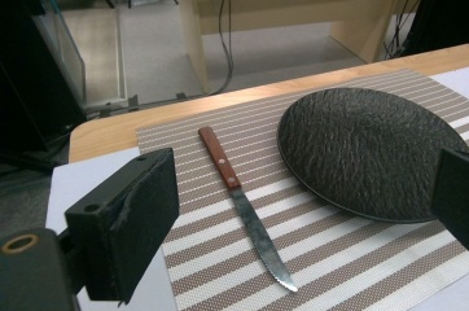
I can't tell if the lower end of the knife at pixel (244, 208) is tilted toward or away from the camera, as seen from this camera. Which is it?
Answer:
toward
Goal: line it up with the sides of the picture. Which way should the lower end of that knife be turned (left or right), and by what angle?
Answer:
turn it left by 27°
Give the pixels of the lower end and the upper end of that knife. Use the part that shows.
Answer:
(289, 295) and (203, 127)
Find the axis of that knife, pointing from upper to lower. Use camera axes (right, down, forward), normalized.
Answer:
x=0.37, y=0.68, z=-0.63
